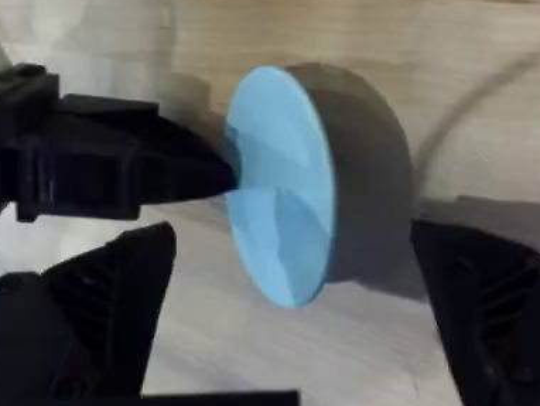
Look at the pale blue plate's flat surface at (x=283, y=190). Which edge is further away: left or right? The left edge
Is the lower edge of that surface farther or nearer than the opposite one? Farther
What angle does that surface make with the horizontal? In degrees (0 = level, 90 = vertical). 29 deg
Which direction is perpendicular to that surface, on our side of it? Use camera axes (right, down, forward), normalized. (-0.90, 0.11, -0.42)
